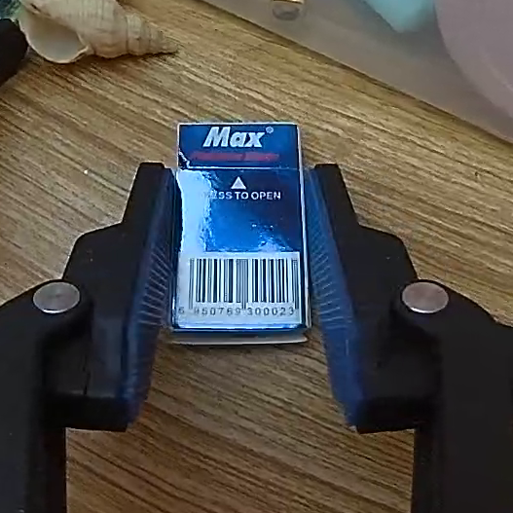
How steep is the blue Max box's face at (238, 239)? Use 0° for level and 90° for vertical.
1 degree
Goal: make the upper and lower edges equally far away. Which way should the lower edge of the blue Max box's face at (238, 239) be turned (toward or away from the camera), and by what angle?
turn it 17 degrees away from the camera
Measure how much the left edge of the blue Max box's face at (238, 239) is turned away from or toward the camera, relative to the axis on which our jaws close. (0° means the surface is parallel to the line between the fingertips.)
2 degrees away
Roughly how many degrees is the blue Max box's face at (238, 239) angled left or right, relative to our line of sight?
1 degree left
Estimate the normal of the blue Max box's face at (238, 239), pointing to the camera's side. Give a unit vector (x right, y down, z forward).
x=0.01, y=-0.27, z=-0.96
